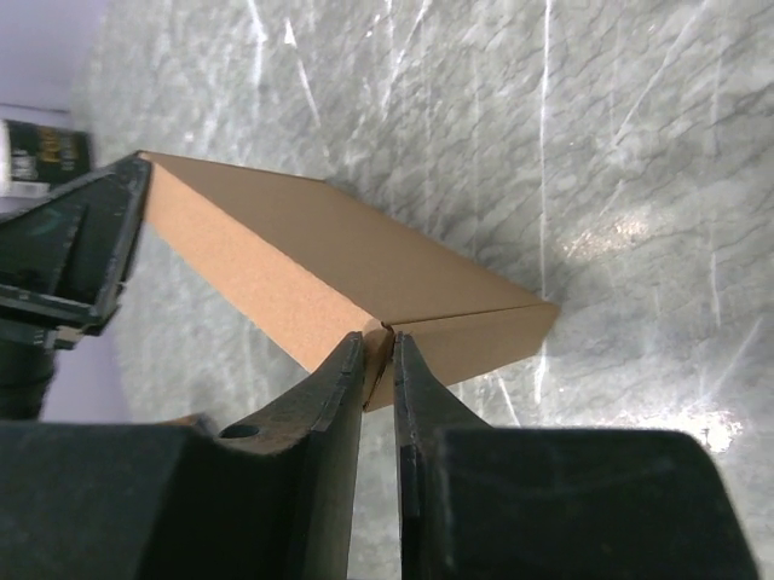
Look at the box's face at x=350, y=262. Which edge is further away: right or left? Right.
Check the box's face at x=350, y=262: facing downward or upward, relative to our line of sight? Up.
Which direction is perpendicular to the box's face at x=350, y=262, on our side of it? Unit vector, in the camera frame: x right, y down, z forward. (0.31, -0.89, -0.33)
